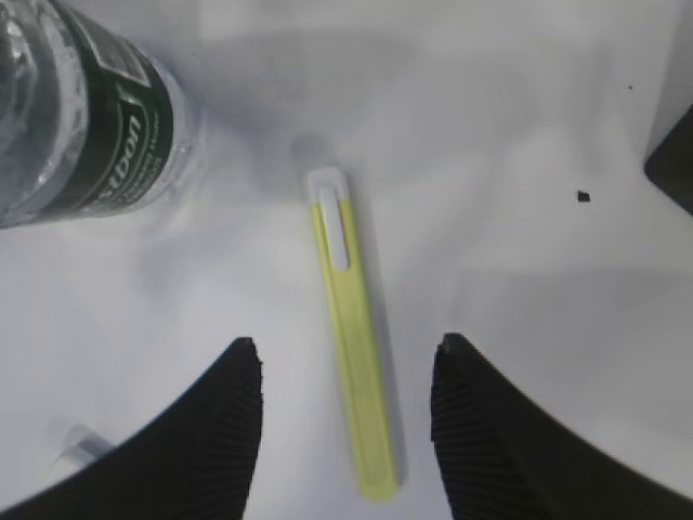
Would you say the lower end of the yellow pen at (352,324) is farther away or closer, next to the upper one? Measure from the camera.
Farther away.
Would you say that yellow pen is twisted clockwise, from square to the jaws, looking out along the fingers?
No.
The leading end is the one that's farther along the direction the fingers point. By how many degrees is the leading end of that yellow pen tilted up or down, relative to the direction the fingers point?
74 degrees up.
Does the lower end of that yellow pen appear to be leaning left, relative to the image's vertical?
No.
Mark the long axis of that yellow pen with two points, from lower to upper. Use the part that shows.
(383,500) and (323,167)
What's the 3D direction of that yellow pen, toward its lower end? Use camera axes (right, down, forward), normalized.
(0.17, 0.97, 0.18)
